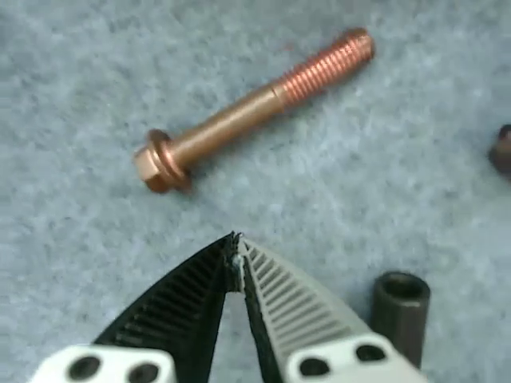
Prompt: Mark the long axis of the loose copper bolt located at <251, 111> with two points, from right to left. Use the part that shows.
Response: <372, 39> and <139, 176>

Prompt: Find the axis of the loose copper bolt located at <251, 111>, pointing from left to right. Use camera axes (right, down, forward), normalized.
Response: x=0.87, y=-0.47, z=-0.17

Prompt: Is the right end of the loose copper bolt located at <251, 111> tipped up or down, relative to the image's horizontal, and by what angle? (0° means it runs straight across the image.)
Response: 31 degrees up

